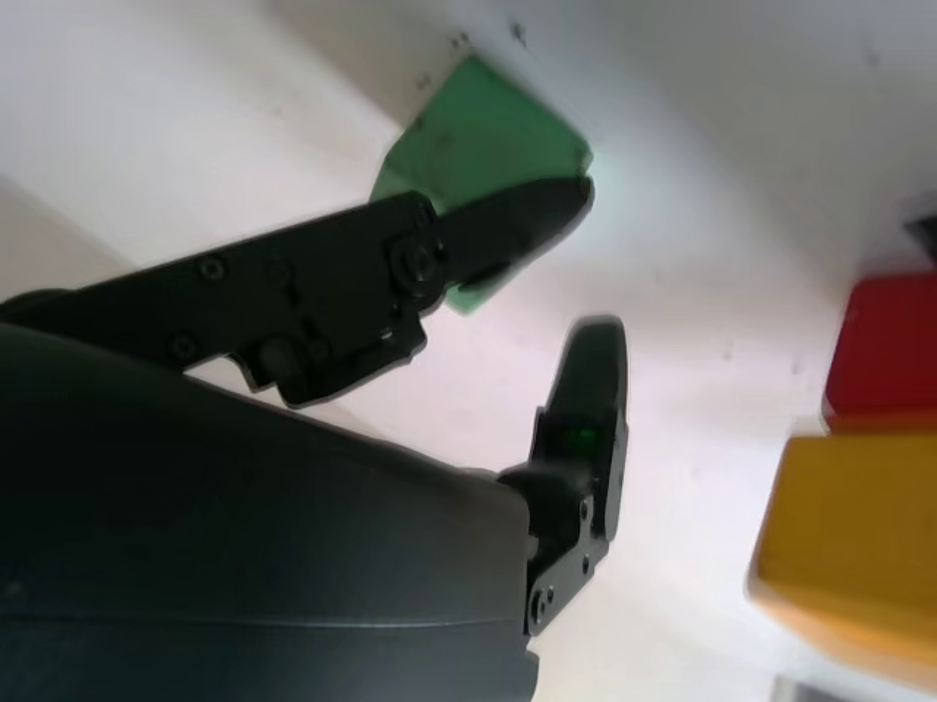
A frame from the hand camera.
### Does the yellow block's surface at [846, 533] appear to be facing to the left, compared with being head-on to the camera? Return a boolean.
true

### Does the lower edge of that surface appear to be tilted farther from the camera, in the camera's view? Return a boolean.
false

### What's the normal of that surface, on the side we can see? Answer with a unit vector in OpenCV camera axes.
x=-0.73, y=-0.57, z=-0.37

